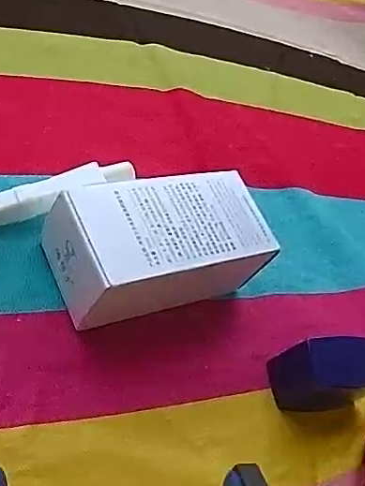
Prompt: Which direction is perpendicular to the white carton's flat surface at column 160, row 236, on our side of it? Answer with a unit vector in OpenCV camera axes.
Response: [0.45, -0.52, -0.72]

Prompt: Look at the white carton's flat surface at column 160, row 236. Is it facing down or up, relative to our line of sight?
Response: up

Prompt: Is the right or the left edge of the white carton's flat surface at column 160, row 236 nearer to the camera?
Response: left

